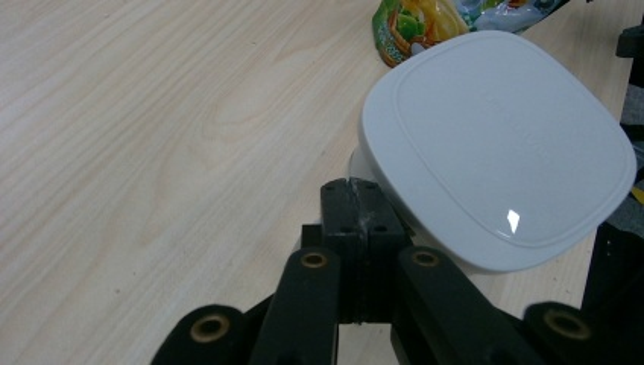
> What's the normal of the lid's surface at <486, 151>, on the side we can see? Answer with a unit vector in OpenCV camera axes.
(0.08, -0.40, -0.91)
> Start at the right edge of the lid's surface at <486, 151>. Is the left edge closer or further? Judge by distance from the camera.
Closer
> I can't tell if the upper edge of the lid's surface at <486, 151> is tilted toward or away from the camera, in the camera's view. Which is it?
Away
